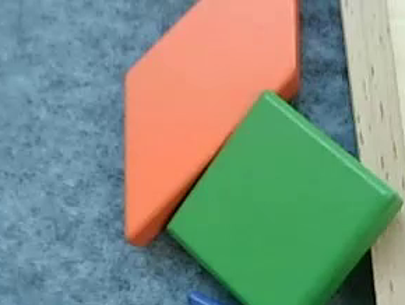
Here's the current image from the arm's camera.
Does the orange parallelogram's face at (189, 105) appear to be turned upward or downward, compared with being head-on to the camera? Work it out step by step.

Normal (right, down, forward): (-0.33, -0.33, -0.89)
Result: Upward.

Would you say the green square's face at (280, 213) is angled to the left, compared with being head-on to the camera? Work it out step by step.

Normal (right, down, forward): (-0.52, -0.32, -0.79)
Result: Yep.

